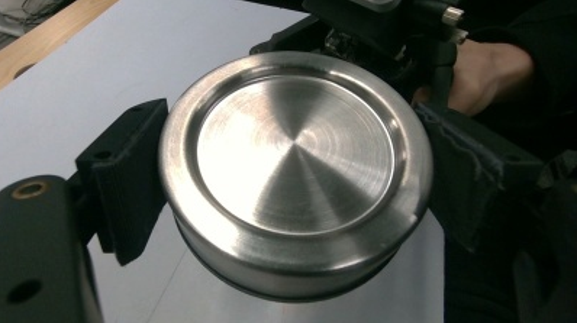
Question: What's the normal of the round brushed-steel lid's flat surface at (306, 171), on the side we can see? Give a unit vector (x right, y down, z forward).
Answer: (0.05, -0.52, -0.85)

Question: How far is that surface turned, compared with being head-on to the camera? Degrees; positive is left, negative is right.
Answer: -6

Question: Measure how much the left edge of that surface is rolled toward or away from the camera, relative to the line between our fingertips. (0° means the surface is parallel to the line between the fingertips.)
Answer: 0°

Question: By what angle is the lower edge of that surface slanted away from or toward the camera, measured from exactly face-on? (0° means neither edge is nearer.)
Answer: Toward by 30°

